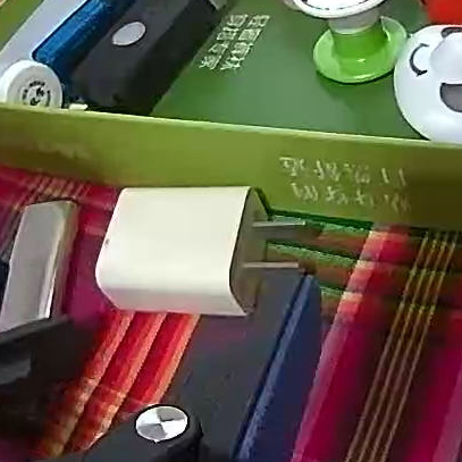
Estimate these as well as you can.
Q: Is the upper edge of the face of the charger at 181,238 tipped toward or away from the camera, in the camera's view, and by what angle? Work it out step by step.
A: Normal (right, down, forward): (-0.31, -0.54, -0.78)
Result: 35 deg away
